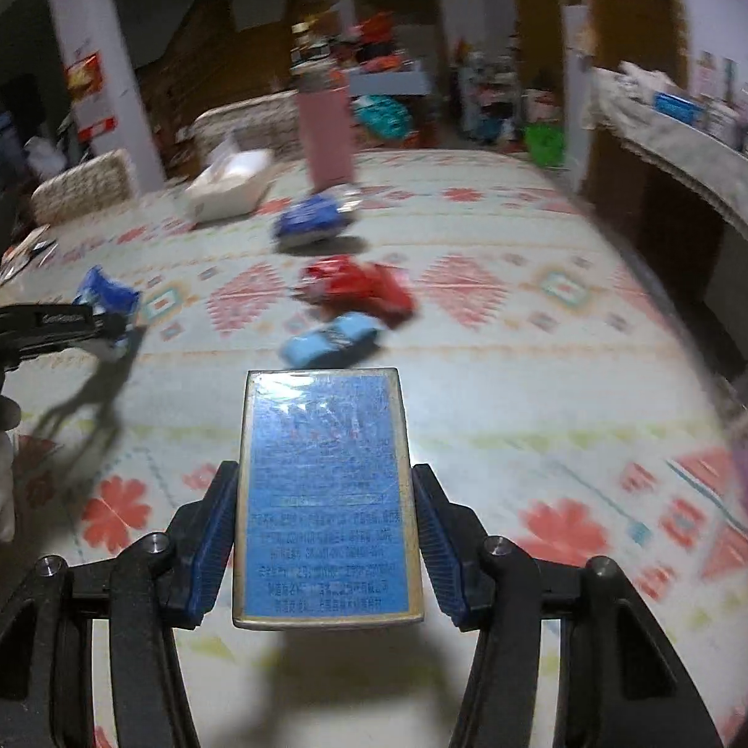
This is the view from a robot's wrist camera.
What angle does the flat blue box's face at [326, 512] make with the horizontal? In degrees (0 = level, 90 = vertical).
12 degrees.
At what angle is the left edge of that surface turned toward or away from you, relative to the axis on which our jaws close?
0 degrees.
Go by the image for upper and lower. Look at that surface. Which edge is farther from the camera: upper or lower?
The upper edge.
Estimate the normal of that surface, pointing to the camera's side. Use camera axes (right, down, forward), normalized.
(0.11, -0.59, -0.80)
